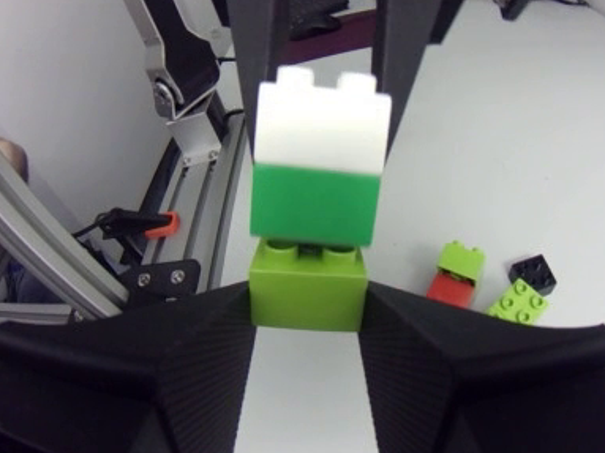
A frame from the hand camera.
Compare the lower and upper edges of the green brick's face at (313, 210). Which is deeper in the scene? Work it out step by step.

Normal (right, down, forward): (-0.04, 0.33, -0.94)
Result: lower

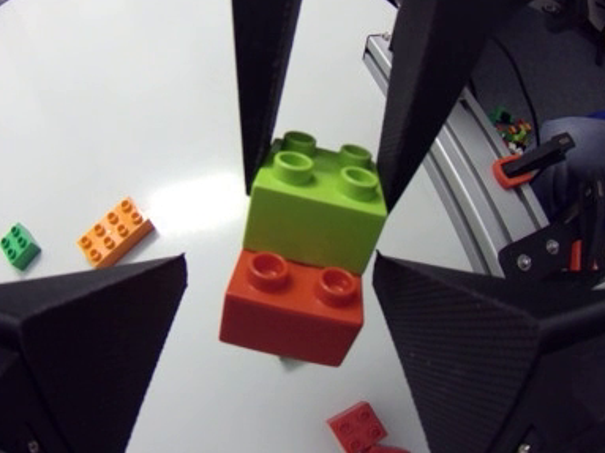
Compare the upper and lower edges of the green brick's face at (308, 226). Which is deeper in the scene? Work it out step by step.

Normal (right, down, forward): (-0.07, 0.55, -0.83)
Result: lower

